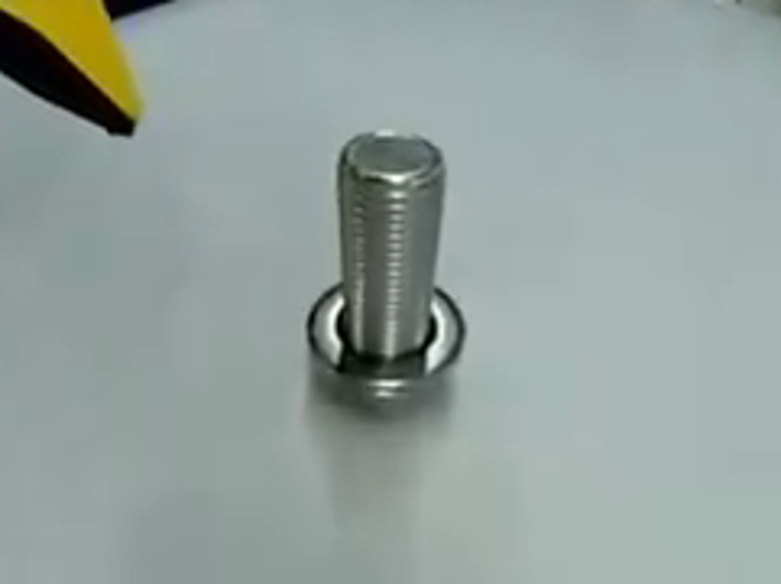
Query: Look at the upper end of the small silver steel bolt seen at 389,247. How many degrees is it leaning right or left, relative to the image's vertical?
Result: 0 degrees
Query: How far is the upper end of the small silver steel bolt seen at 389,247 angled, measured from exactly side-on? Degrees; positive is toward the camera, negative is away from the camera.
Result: 40
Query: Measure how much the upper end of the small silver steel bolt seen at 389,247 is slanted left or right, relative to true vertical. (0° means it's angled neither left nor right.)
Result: 2 degrees left
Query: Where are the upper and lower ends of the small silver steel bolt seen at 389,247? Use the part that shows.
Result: 388,134 and 389,361
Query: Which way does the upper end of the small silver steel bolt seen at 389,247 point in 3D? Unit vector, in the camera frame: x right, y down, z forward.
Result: (0.01, -0.74, -0.67)
